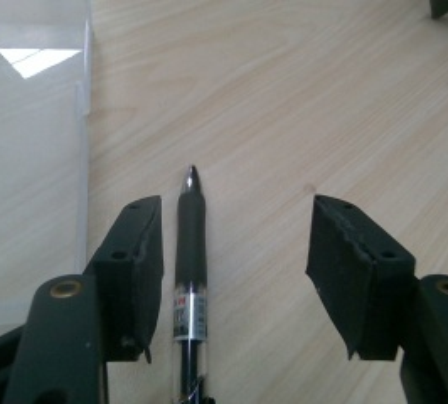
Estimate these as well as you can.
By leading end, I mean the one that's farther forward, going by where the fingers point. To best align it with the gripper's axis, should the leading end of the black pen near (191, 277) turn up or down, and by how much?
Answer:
Turn it down by 42°
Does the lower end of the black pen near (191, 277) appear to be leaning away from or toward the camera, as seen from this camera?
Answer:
Toward
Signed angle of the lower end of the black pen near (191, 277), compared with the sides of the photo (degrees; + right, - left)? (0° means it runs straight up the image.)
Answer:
-1
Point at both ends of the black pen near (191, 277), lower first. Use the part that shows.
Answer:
(189, 403) and (192, 165)
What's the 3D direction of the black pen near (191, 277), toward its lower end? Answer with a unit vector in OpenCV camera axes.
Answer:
[0.03, 0.86, -0.50]
